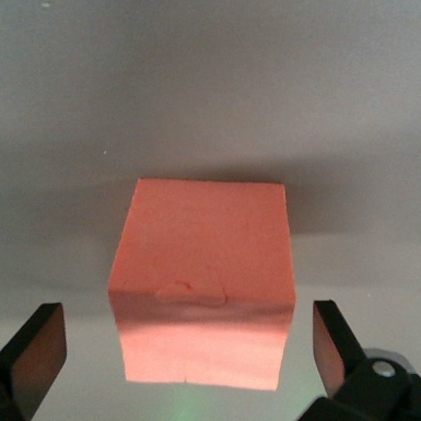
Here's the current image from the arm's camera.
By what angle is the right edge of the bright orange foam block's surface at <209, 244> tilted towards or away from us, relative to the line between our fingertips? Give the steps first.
Normal (right, down, forward): x=-0.02, y=-0.72, z=-0.70
Line between the fingertips: x=1.00, y=-0.01, z=-0.01
Result: 0°.
